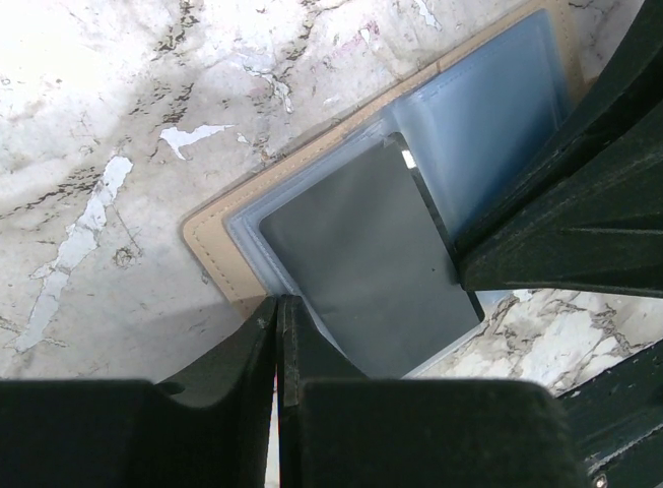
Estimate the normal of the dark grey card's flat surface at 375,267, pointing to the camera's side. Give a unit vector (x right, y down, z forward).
[0.38, 0.22, -0.90]

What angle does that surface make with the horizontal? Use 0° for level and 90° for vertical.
5 degrees.

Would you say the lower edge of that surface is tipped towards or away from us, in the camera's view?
Away from us.

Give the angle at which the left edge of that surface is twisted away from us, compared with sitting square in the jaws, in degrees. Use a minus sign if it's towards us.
-17

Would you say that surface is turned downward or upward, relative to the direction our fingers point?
Upward.

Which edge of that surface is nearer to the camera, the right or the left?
The left edge.

